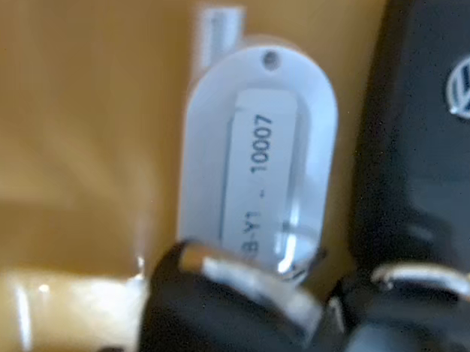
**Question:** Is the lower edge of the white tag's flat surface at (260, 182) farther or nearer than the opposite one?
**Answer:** Farther

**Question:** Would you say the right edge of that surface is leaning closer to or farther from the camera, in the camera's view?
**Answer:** Farther from the camera

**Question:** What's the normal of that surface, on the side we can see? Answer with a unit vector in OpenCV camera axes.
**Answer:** x=0.16, y=0.42, z=-0.89

